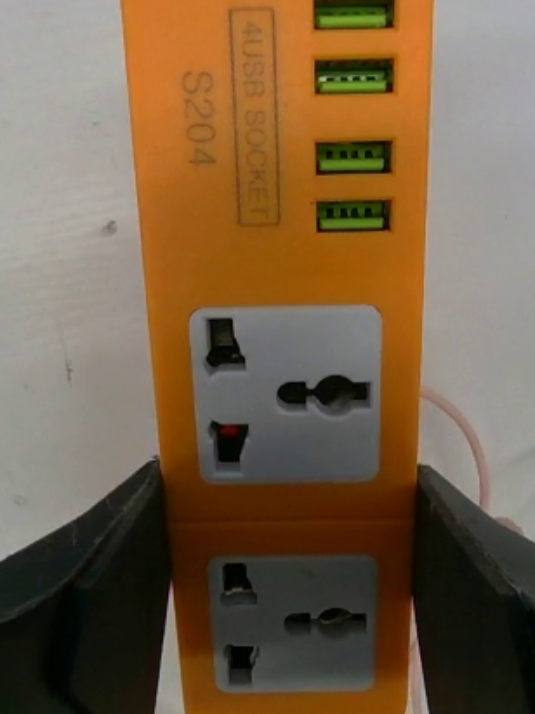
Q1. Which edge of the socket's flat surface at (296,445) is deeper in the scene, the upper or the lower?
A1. lower

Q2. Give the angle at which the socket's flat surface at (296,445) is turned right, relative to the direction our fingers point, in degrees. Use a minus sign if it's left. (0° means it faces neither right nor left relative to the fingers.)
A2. 1

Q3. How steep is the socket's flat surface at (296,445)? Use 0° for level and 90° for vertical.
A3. 14°

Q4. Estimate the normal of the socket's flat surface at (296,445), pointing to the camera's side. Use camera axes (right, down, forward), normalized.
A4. [-0.03, 0.24, -0.97]

